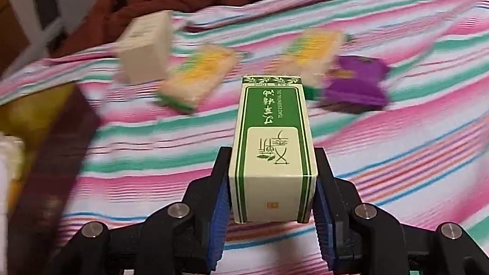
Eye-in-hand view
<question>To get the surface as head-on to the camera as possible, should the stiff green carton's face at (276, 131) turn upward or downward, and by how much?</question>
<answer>Turn it downward by 49°.</answer>
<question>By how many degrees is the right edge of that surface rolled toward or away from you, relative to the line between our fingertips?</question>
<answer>0°.</answer>
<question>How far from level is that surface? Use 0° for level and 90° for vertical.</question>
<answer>12°.</answer>
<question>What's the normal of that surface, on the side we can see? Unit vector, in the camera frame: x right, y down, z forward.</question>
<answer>(-0.04, -0.74, -0.67)</answer>
